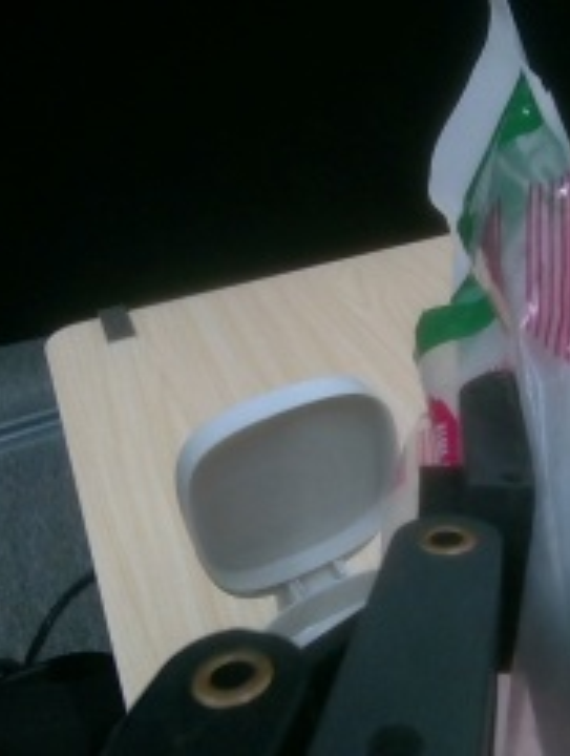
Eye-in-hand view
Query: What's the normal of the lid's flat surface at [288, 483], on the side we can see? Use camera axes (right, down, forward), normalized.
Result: x=0.42, y=0.53, z=-0.74
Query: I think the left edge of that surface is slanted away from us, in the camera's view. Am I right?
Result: Nope.
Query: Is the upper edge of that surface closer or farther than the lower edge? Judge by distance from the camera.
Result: Closer.
